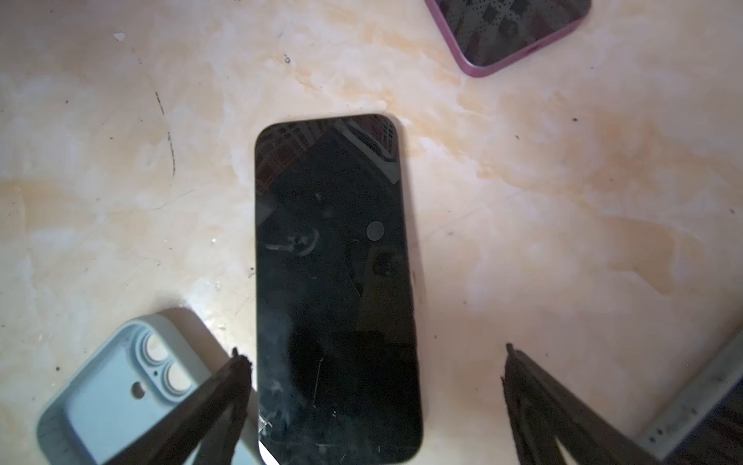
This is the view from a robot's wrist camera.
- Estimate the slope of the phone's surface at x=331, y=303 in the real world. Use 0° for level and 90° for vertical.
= 1 degree
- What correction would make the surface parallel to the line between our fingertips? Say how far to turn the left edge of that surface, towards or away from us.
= turn it towards us by 4 degrees
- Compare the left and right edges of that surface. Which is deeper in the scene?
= the left edge
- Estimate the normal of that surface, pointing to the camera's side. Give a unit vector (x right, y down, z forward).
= [-0.08, -0.11, -0.99]
